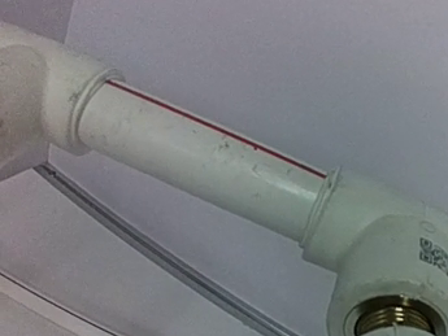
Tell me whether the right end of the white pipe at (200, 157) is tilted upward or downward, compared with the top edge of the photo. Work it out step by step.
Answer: Ends: right (314, 209); left (87, 105)
Result: Downward
